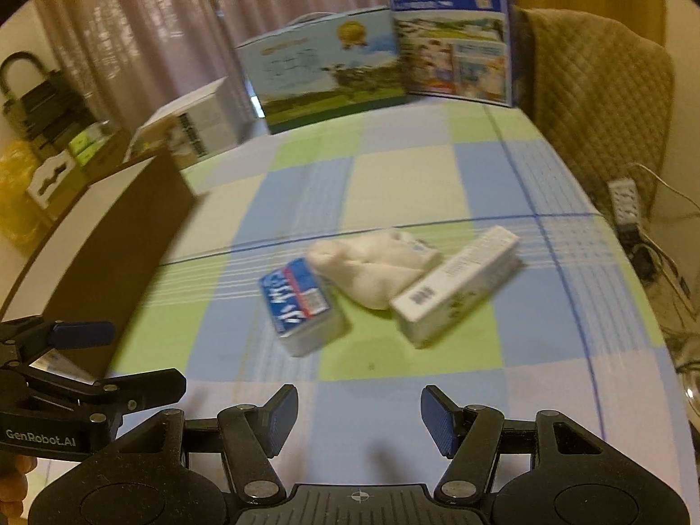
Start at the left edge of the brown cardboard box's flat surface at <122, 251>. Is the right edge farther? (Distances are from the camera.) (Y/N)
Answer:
Y
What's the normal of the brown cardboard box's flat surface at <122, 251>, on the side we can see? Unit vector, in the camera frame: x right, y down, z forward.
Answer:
x=0.97, y=-0.02, z=-0.23
